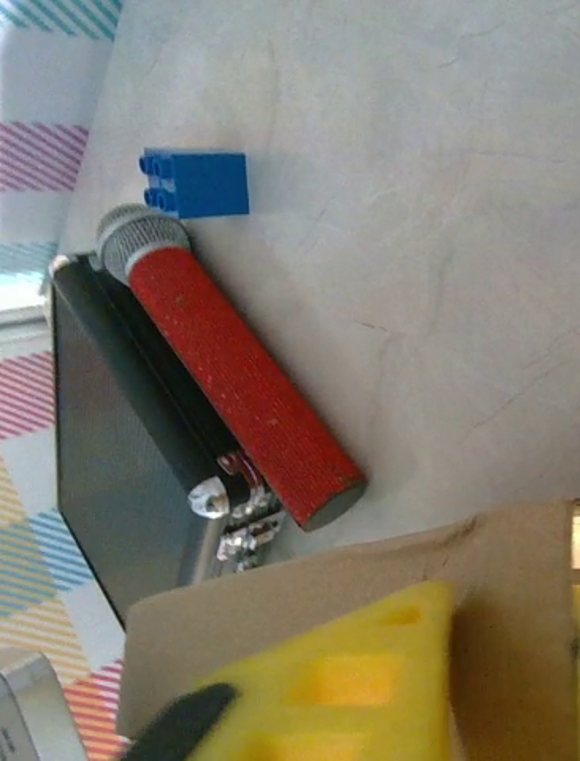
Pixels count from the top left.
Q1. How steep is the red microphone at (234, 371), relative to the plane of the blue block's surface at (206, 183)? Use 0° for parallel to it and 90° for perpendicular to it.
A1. 60°

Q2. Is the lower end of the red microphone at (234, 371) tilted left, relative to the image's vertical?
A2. No

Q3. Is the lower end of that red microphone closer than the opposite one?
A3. Yes

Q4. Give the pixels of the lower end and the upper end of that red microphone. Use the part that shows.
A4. (340, 515) and (115, 208)

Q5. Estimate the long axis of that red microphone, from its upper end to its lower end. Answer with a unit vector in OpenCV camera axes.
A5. (0.52, 0.72, -0.46)

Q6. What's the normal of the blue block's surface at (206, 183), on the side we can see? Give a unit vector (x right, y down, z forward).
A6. (0.56, 0.32, -0.77)

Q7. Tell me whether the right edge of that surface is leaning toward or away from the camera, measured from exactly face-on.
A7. Away

